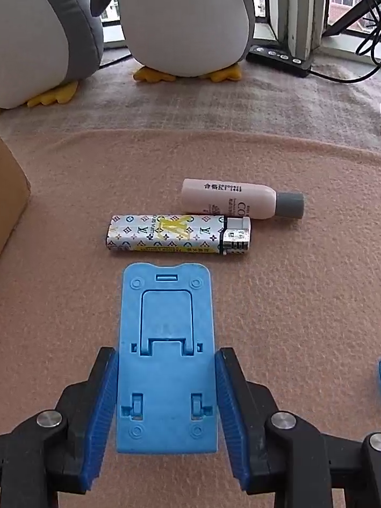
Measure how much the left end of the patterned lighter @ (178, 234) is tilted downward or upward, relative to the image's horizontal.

Upward by 2 deg

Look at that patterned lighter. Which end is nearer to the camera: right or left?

The right end

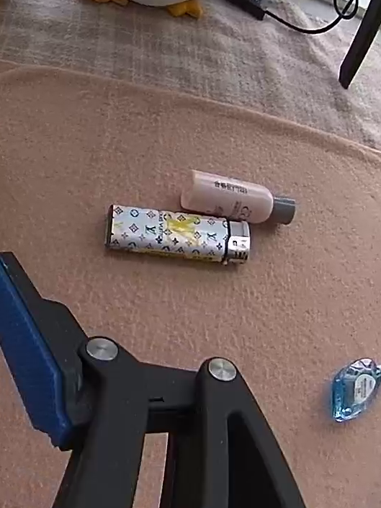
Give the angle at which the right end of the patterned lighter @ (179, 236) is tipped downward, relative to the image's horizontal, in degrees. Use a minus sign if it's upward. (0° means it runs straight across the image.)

9

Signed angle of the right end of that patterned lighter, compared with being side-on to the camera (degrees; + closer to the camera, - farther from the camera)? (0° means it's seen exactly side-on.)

-19

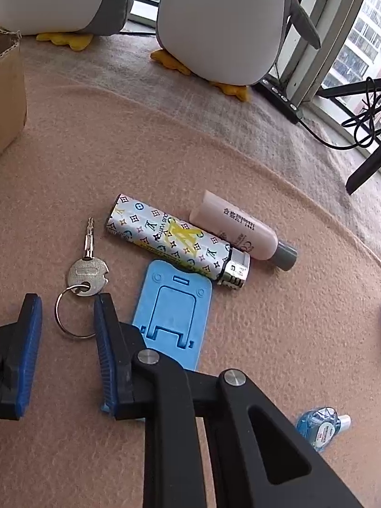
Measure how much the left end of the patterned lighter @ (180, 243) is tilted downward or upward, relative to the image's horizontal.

Upward by 26 deg

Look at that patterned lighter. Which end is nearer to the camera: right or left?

The left end

